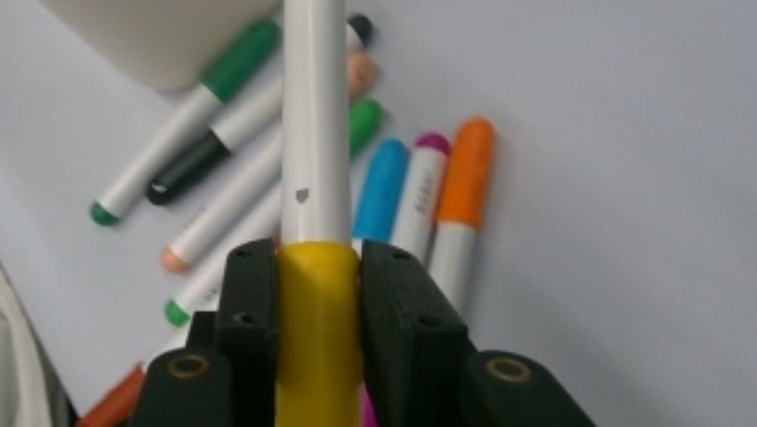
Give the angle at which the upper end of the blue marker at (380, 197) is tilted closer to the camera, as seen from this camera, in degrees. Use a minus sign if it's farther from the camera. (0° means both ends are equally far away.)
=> -21
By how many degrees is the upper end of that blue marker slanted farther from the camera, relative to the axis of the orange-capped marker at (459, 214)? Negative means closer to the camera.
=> 4
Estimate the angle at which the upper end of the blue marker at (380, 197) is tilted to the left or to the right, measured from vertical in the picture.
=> Right by 15 deg.
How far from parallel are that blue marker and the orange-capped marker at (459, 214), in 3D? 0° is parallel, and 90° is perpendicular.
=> 5 deg.
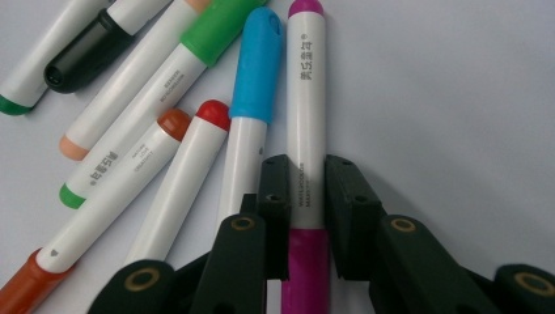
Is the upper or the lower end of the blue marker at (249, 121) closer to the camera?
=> Lower.
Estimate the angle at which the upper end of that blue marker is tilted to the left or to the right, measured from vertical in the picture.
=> Right by 10 deg.
